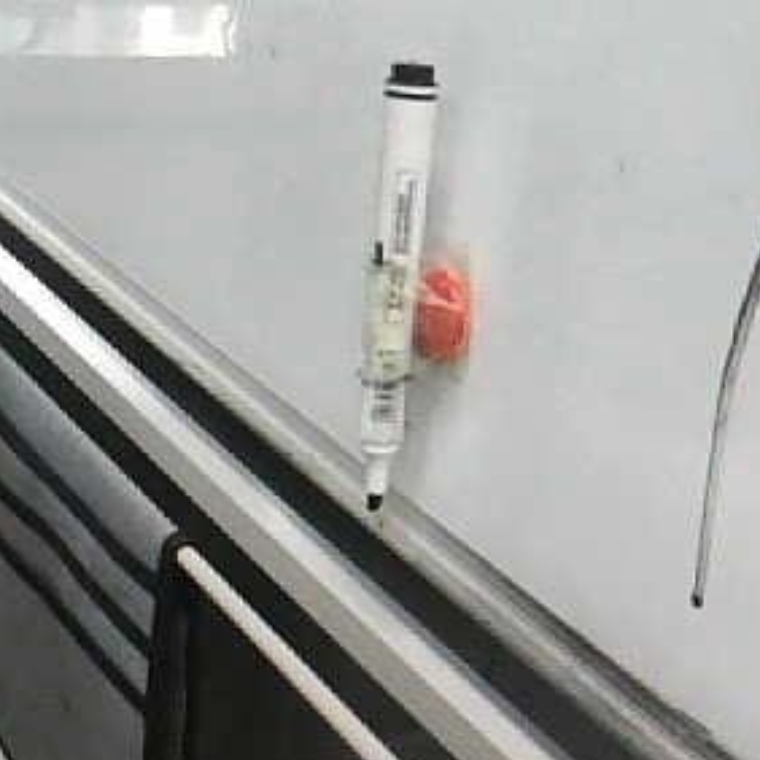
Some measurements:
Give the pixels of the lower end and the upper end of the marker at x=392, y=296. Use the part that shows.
x=373, y=511 and x=413, y=63

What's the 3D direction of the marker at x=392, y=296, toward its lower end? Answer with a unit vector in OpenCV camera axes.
[-0.08, 0.94, 0.33]

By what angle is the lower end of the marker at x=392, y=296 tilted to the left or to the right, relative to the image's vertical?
left by 5°

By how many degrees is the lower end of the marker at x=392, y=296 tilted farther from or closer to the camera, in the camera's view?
farther by 17°

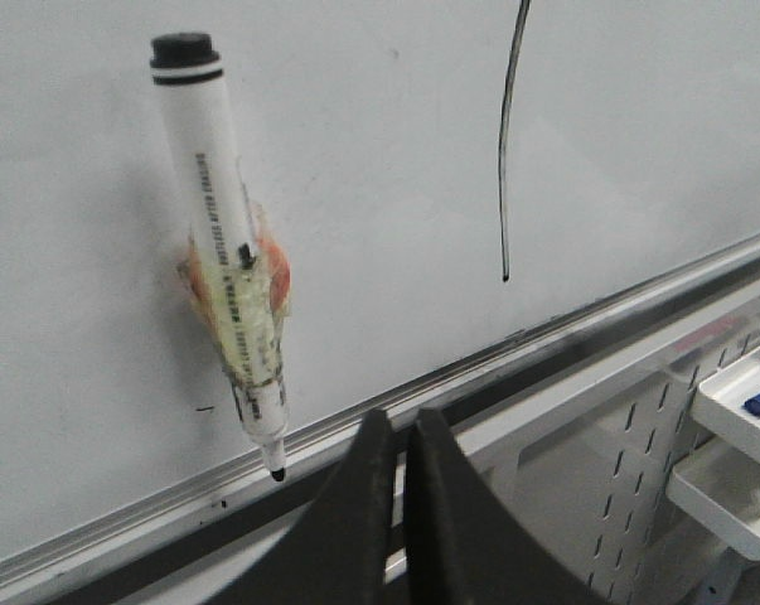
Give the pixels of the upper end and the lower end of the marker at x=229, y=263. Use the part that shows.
x=177, y=33 and x=277, y=481

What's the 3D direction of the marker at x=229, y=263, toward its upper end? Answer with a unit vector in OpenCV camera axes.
[-0.07, -0.84, -0.53]

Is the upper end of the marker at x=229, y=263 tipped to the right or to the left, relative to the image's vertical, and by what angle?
left by 13°

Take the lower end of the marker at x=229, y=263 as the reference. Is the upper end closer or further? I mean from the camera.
closer

